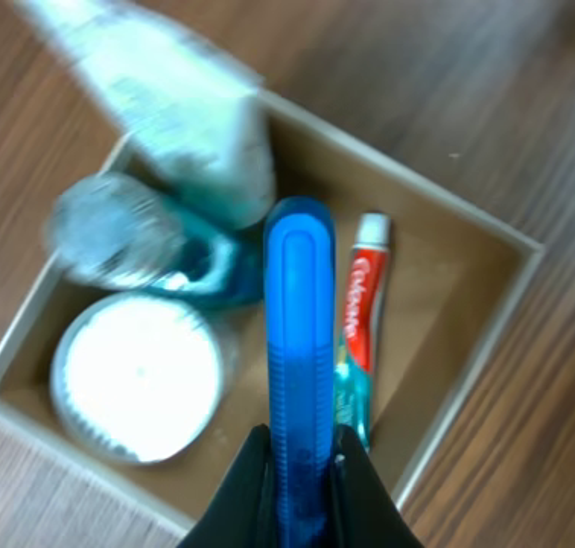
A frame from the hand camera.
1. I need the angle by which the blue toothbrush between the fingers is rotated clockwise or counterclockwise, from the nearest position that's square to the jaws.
CCW by 1°
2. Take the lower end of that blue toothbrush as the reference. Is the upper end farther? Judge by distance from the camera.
Nope
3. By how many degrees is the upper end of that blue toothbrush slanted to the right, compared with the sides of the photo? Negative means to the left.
-1
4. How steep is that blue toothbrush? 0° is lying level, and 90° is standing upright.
17°
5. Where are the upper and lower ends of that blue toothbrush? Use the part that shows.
(297, 198) and (303, 547)
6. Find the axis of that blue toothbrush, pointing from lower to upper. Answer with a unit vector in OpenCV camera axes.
(-0.02, -0.97, -0.24)
